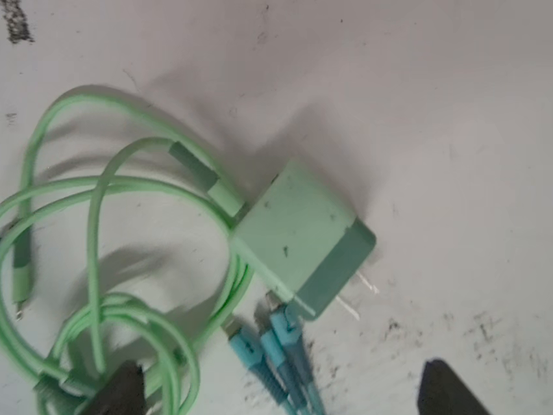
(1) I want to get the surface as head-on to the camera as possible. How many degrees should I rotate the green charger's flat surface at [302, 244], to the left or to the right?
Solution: turn it to the left by 4°
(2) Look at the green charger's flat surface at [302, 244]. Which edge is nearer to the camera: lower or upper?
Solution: the upper edge
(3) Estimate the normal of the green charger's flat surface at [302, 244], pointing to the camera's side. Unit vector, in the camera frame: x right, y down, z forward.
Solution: x=0.02, y=0.10, z=-1.00
